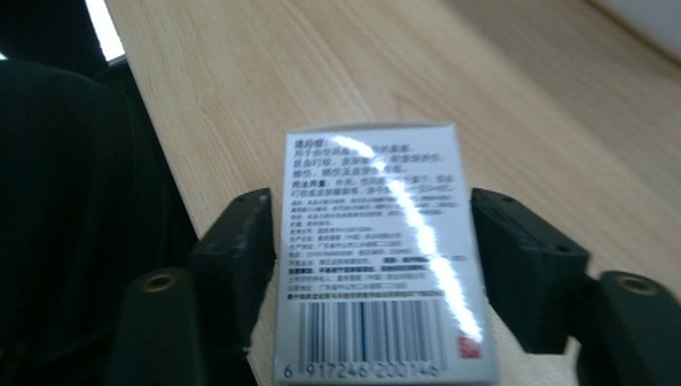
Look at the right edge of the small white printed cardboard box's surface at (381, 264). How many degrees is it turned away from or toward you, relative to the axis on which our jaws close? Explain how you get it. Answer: Normal (right, down, forward): x=-0.06, y=-0.40, z=-0.92
Line between the fingertips: x=1.00, y=0.01, z=0.01
Result: 4° toward
